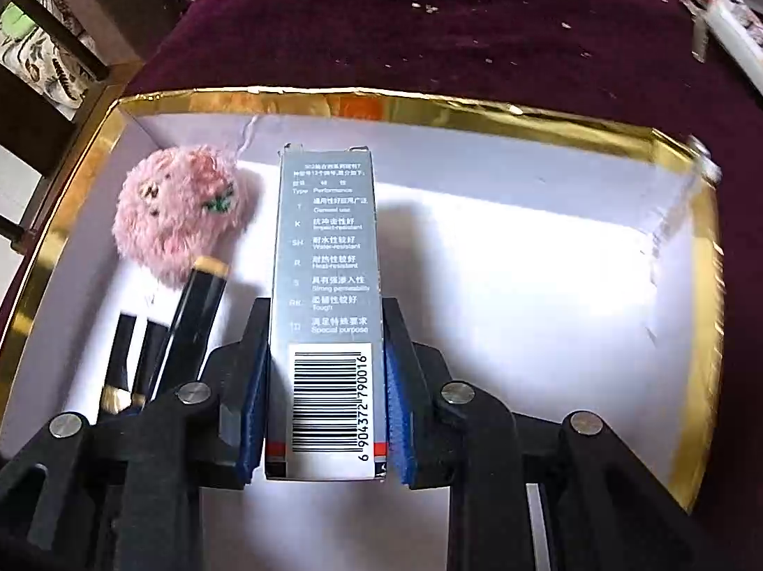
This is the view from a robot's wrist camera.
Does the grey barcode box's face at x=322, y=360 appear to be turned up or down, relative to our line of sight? Up
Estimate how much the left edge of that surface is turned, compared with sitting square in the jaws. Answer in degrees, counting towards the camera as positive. -3
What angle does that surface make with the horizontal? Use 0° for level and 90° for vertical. 15 deg
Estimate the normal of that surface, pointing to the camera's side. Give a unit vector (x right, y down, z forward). [0.07, -0.35, -0.93]
